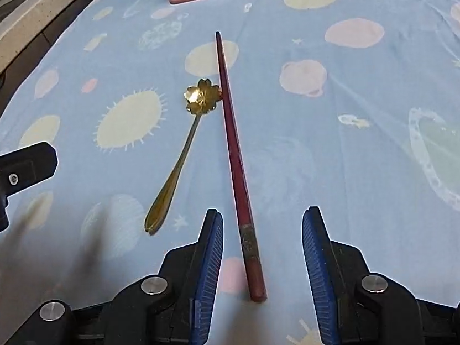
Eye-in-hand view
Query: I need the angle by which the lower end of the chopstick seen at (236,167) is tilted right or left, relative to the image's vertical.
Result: 9° right.
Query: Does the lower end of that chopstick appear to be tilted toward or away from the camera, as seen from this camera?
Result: Toward.
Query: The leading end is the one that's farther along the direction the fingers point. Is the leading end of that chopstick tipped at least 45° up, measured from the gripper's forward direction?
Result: No.
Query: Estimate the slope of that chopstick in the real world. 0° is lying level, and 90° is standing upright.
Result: 0°.
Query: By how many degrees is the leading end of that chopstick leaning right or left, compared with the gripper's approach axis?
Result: 11° left.
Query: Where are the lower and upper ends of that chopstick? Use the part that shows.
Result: (259,302) and (217,31)
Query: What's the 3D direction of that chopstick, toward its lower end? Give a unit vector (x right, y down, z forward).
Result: [0.11, 0.78, -0.61]
